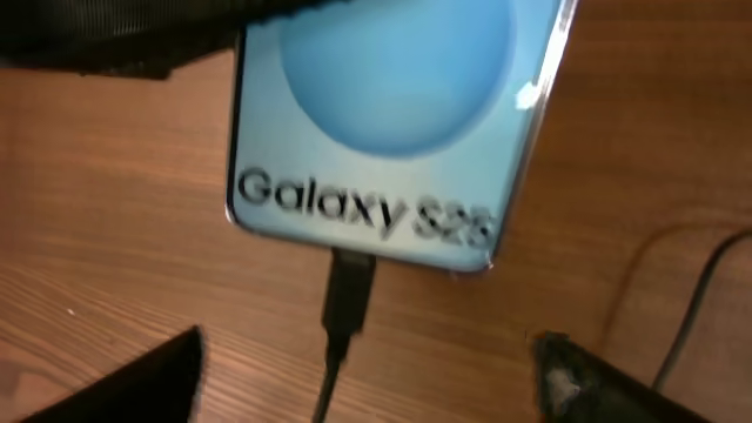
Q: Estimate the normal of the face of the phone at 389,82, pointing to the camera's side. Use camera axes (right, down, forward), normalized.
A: x=-0.08, y=0.25, z=-0.97
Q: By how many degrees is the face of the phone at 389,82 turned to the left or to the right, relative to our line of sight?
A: left by 3 degrees
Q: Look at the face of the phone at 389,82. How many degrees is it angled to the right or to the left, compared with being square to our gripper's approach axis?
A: left by 5 degrees
